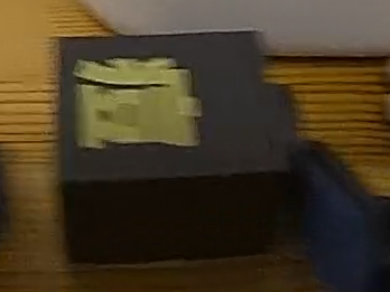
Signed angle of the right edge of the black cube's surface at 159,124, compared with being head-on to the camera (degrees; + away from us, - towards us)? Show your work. Normal (right, down, forward): (0.04, -0.57, -0.82)
Result: 1
